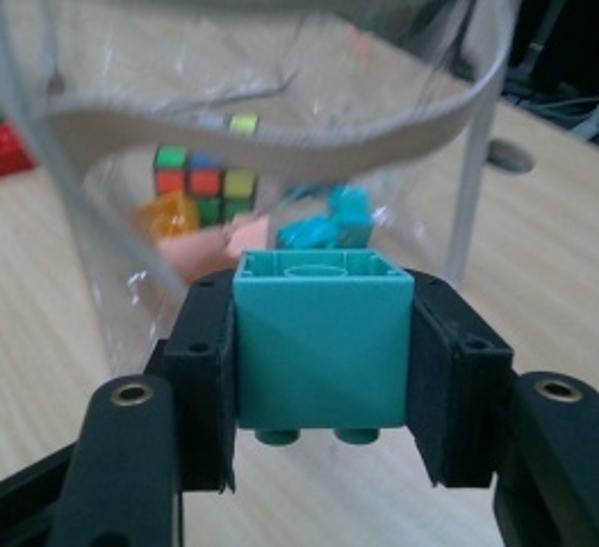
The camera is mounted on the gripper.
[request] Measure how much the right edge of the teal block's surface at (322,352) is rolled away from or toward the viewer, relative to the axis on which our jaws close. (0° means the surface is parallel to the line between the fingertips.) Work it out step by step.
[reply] Normal (right, down, forward): [0.05, 0.16, -0.99]
Line between the fingertips: [1.00, 0.01, 0.06]
Result: 0 degrees
